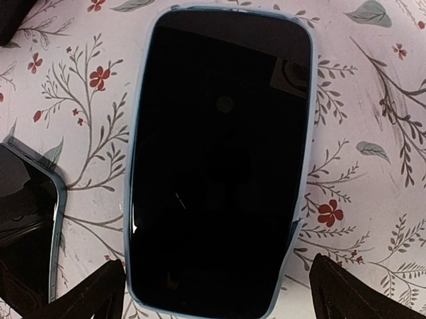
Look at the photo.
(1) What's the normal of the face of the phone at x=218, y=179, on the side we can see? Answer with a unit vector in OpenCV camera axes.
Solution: x=-0.06, y=0.06, z=-1.00
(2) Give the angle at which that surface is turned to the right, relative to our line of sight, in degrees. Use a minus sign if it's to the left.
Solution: -2
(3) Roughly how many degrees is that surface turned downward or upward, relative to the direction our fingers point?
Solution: upward by 22 degrees
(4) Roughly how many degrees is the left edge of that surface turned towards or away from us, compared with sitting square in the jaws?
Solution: away from us by 3 degrees
